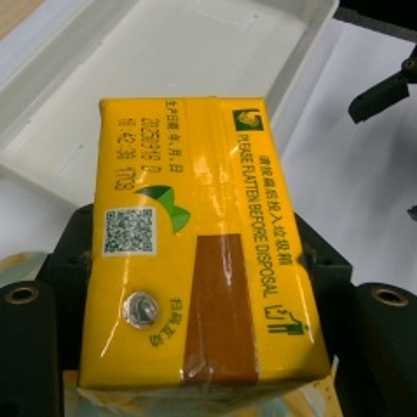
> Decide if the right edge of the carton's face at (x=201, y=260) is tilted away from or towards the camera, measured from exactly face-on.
away from the camera
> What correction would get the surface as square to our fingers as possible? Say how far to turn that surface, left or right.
turn it left by 3 deg
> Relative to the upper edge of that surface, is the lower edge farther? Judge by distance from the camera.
no
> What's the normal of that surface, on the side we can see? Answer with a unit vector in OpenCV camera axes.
x=0.17, y=-0.46, z=-0.87
